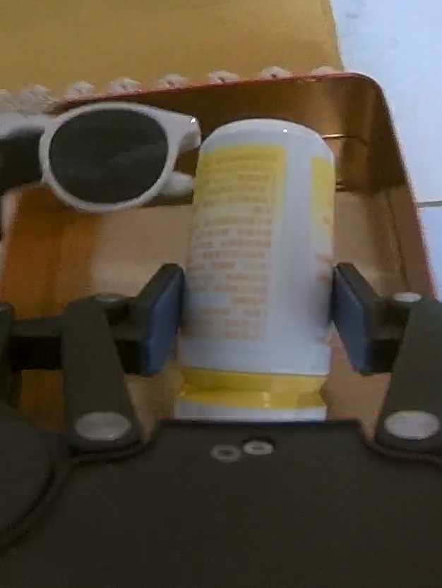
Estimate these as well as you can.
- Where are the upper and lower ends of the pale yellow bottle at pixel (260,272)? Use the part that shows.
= (271,120) and (249,423)
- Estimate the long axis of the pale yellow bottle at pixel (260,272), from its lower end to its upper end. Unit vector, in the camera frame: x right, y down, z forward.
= (0.09, -0.98, 0.17)
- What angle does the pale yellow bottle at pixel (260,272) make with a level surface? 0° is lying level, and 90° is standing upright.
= 11°
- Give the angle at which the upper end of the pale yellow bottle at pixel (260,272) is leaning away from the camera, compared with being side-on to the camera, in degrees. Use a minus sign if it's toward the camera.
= 13
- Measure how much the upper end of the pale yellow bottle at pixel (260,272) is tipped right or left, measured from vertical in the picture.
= right by 4°
